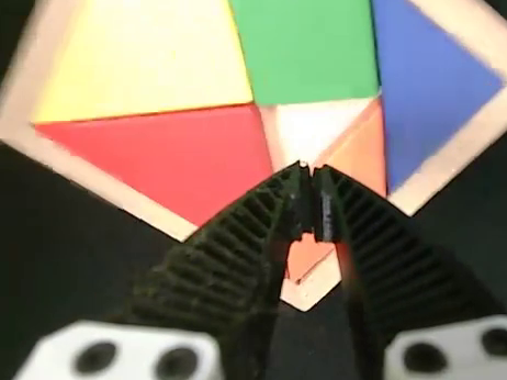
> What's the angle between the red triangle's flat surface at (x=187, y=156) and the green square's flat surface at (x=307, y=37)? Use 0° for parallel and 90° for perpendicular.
3 degrees.
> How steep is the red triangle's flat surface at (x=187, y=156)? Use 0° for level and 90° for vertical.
2 degrees.
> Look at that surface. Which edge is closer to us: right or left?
Right.
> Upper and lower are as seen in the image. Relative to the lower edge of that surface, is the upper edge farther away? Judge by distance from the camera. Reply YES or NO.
NO
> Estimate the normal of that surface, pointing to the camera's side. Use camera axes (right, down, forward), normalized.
(-0.21, 0.57, -0.79)
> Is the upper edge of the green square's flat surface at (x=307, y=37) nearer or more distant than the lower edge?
Nearer.
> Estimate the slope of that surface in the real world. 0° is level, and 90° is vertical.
2 degrees.
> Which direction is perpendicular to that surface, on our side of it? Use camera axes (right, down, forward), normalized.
(-0.21, 0.54, -0.82)
